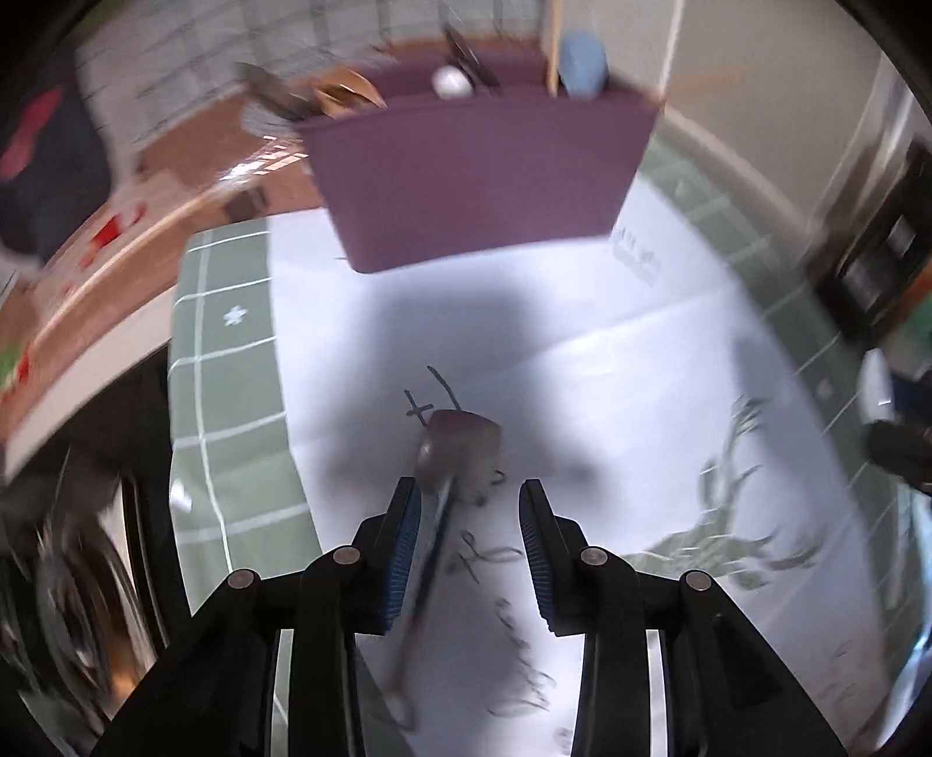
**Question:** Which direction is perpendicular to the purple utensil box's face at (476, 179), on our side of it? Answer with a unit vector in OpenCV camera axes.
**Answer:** (0.23, 0.88, -0.42)

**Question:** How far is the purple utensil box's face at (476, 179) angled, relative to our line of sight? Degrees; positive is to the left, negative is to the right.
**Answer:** -17

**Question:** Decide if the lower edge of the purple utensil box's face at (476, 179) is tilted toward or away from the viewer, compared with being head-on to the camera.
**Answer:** Away.

